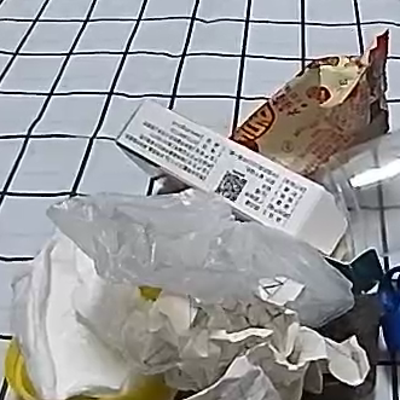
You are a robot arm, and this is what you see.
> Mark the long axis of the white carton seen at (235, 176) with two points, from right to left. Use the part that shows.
(346, 231) and (124, 122)
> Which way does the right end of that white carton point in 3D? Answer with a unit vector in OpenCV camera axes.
(0.77, 0.41, -0.49)
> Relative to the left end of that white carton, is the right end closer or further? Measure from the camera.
Closer
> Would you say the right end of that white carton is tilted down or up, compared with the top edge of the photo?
Down
